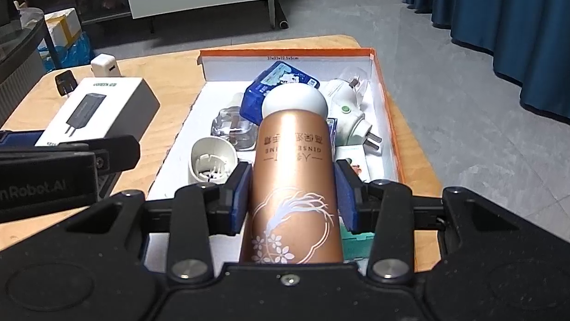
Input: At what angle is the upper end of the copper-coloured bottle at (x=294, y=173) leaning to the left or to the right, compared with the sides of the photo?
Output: 0°
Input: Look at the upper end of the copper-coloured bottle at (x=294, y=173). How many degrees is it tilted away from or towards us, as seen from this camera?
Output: 36° away
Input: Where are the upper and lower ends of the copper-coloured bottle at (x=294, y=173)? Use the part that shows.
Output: (x=294, y=82) and (x=294, y=264)
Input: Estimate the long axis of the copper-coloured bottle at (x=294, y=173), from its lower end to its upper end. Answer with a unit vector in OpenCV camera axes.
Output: x=0.02, y=-0.81, z=0.58
